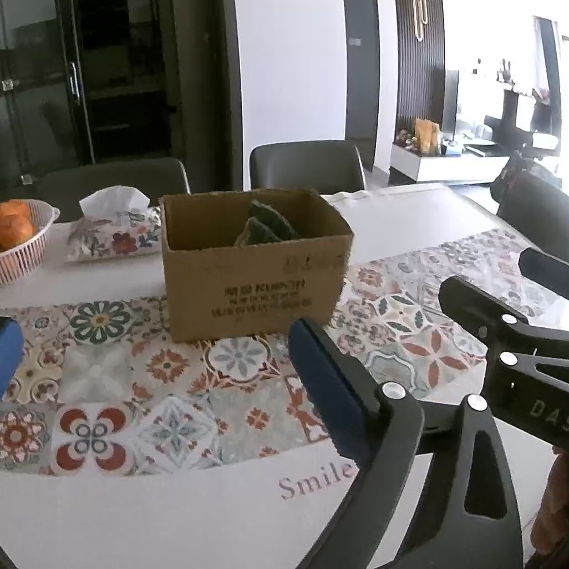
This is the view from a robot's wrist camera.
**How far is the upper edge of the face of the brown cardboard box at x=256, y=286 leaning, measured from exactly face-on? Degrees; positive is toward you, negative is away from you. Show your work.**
Normal (right, down, forward): [0.29, 0.63, -0.72]
Result: 41

